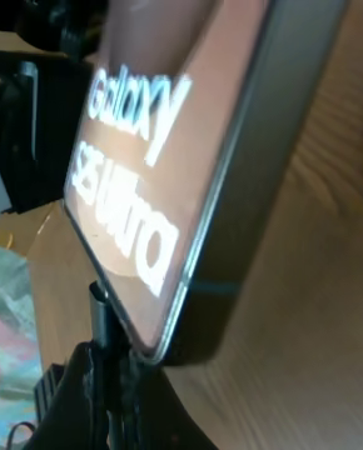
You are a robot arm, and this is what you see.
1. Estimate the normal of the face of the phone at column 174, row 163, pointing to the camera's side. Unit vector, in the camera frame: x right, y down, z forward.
[-0.86, -0.17, -0.48]
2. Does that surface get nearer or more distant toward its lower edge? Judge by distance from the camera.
Nearer.
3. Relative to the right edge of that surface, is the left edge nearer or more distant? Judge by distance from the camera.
More distant.
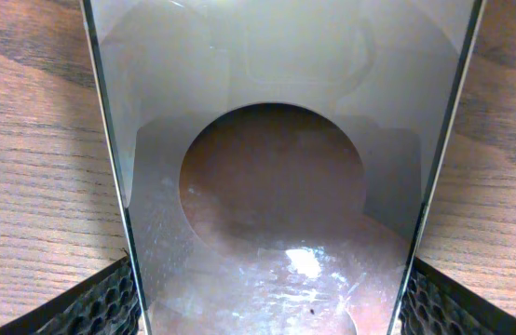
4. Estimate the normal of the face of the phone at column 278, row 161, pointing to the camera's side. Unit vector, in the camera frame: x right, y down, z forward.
[-0.02, 0.39, -0.92]
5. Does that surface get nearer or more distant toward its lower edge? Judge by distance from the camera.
More distant.
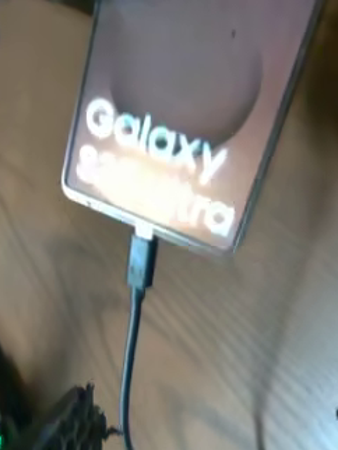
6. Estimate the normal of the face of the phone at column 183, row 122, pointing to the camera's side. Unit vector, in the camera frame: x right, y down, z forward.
[-0.39, 0.20, -0.90]
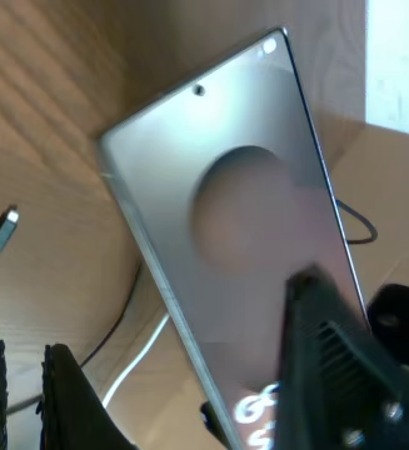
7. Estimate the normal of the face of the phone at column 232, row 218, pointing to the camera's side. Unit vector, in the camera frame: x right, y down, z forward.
[0.57, 0.24, -0.78]
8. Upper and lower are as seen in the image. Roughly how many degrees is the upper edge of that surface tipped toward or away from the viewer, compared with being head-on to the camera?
Toward the viewer by 17°.
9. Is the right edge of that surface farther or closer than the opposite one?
Farther.
